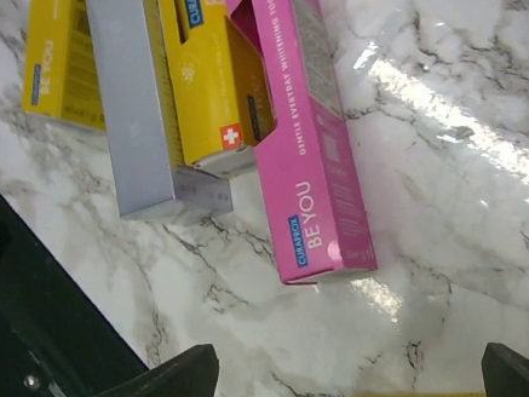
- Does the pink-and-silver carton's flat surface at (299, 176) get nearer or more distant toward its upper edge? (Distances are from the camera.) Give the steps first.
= Normal (right, down, forward): x=-0.58, y=-0.12, z=-0.81
Result: More distant
